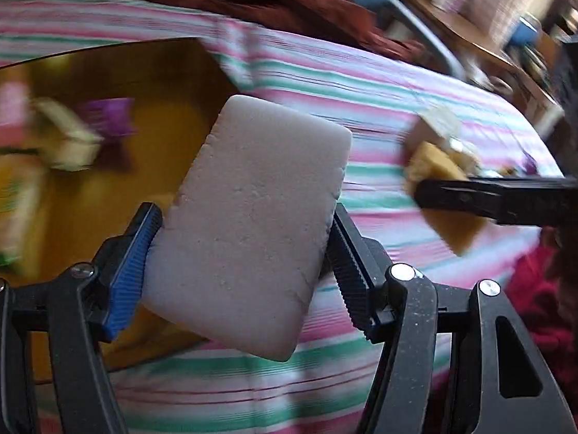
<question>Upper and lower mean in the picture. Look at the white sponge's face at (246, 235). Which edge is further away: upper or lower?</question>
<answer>Upper</answer>
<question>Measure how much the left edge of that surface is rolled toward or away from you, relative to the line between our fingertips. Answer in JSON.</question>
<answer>{"direction": "none", "degrees": 0}</answer>
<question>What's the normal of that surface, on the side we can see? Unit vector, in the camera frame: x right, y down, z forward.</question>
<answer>x=0.15, y=-0.28, z=-0.95</answer>
